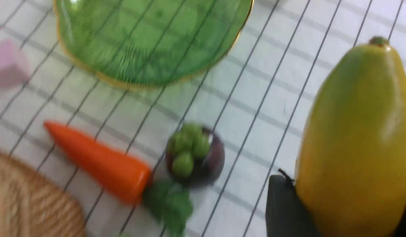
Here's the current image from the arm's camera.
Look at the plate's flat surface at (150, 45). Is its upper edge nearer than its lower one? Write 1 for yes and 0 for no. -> 0
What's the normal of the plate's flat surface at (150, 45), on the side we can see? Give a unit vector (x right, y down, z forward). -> [-0.03, -0.37, -0.93]
